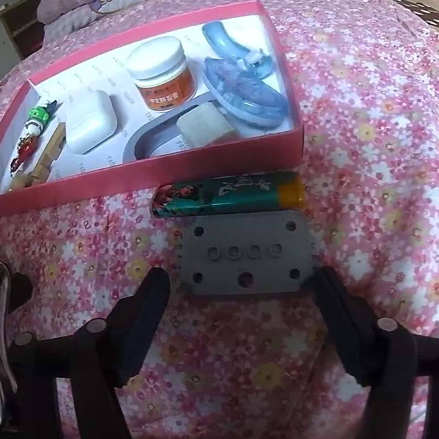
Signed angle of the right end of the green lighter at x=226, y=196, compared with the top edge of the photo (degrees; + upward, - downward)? 6
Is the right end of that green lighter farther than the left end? No.
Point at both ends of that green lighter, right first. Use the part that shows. x=302, y=188 and x=150, y=204
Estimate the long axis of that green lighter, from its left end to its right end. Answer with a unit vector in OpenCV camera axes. [0.98, -0.09, -0.18]
